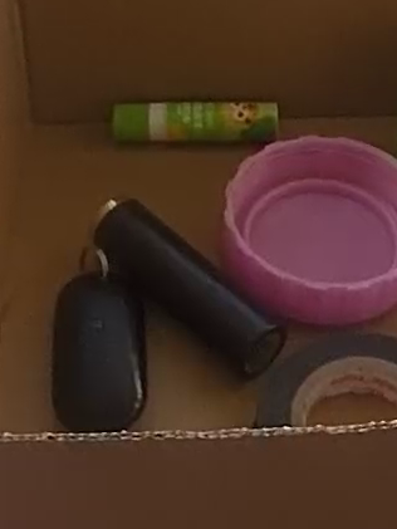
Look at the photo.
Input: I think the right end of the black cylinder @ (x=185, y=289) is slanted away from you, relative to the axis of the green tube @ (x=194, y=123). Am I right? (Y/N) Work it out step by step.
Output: Ends: right (x=273, y=363); left (x=98, y=213)
Axis, left to right (right, down, forward): (0.71, 0.60, -0.36)
Other ends: right (x=279, y=124); left (x=108, y=123)
Other axis, left to right: (1.00, 0.01, -0.01)
Result: N
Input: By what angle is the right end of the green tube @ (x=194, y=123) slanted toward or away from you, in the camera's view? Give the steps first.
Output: Ends: right (x=279, y=124); left (x=108, y=123)
Axis, left to right (right, down, forward): (1.00, 0.01, -0.01)
Result: Toward by 1 degree
